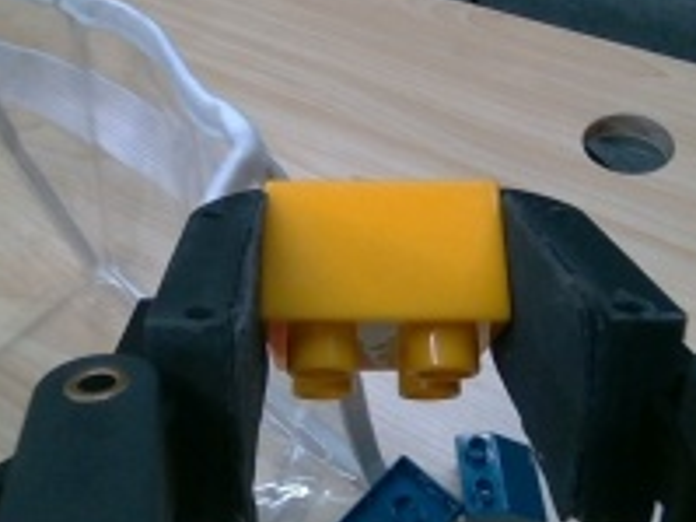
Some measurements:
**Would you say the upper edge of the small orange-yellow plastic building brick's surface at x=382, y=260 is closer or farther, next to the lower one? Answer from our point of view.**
Farther.

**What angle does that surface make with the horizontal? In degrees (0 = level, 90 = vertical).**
21°.

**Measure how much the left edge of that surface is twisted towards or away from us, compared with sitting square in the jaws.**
Away by 1°.

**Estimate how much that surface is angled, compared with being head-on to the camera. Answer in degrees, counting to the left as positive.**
-4

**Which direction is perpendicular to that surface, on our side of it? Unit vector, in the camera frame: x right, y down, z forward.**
x=0.02, y=-0.31, z=-0.95

